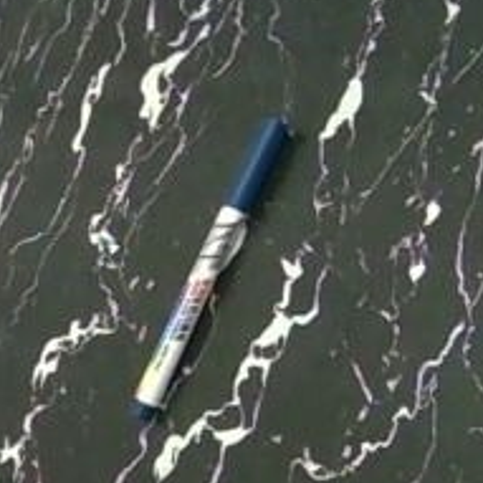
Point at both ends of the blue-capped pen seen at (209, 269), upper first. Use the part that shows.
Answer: (281, 117) and (137, 417)
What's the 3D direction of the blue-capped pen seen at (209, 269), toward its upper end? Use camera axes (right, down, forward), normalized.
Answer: (0.42, -0.91, 0.04)
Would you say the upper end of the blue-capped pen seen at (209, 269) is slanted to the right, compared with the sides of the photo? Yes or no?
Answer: yes
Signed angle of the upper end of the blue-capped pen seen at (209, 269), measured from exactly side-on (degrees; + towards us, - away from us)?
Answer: 0
